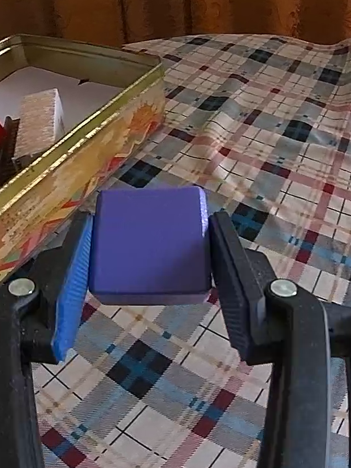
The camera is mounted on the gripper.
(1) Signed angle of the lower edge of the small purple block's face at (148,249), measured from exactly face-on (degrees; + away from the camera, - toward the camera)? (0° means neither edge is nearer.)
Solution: -20
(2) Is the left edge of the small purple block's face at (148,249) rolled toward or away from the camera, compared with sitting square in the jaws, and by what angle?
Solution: 3 degrees away
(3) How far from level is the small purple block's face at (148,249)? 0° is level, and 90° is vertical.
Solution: 14 degrees
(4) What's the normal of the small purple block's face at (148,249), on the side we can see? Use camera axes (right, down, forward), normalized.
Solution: (0.01, -0.38, -0.93)
